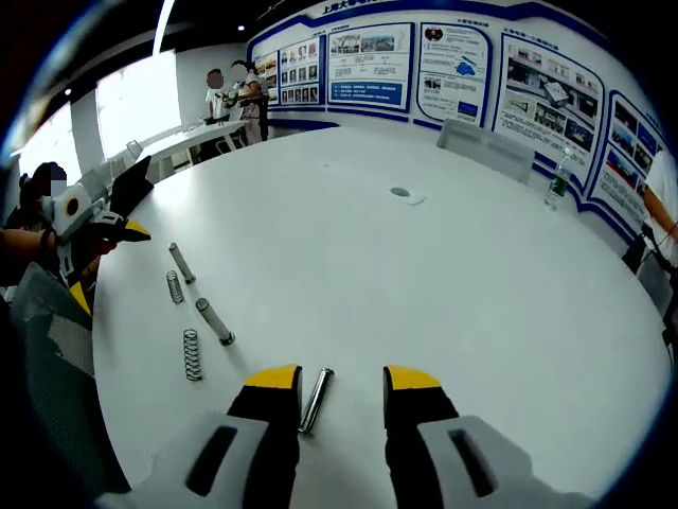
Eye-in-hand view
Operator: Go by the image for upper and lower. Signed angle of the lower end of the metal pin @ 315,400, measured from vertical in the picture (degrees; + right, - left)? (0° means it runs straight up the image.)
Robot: -21
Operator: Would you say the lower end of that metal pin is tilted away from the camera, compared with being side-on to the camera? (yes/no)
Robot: No
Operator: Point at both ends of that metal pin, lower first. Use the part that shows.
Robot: 302,433 and 327,367
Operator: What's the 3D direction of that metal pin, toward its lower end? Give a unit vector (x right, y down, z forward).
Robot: x=-0.30, y=0.63, z=-0.72
